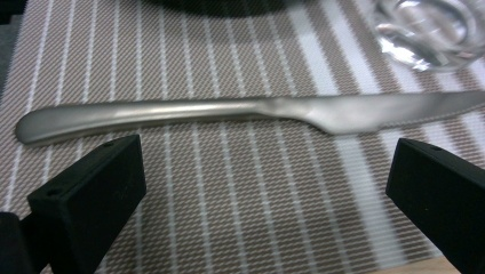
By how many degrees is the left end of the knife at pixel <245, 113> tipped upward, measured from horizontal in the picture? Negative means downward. -1
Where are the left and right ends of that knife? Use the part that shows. <13, 118> and <484, 107>
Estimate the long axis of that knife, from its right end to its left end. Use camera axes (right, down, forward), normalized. x=-1.00, y=0.03, z=-0.07
